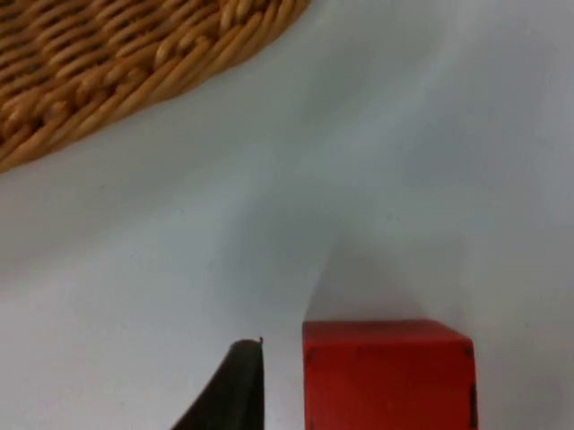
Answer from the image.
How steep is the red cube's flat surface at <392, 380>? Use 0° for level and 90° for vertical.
3 deg.
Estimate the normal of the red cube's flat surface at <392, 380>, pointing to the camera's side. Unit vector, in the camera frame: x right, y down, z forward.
[-0.02, -0.15, -0.99]
